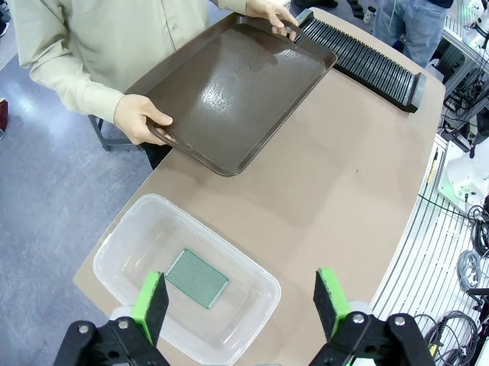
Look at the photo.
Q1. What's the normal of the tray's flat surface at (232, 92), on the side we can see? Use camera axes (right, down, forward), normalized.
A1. [0.00, -0.37, -0.93]

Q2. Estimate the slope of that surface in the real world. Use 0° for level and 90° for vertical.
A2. 3°

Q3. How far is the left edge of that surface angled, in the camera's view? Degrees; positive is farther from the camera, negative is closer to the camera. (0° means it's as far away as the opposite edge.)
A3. 2

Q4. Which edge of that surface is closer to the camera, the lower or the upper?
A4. the lower edge

